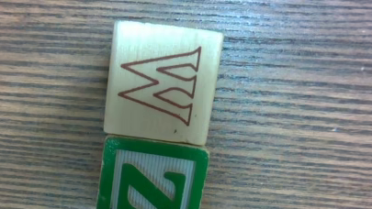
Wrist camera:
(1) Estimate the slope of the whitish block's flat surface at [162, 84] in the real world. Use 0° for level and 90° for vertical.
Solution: 0°
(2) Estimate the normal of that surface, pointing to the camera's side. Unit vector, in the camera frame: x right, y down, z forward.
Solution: (0.08, 0.03, -1.00)
